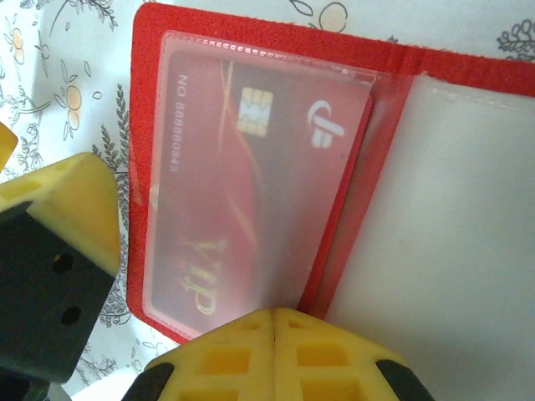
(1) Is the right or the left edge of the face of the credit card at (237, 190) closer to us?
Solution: Right.
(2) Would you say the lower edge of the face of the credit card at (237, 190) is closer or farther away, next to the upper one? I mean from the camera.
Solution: Farther away.
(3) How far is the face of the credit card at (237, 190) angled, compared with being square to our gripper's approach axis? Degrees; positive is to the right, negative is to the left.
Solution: -30
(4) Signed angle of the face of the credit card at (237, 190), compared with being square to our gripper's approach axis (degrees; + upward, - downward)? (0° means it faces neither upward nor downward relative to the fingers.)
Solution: 12
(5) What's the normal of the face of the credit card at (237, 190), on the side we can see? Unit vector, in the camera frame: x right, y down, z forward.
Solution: (-0.49, 0.20, -0.85)
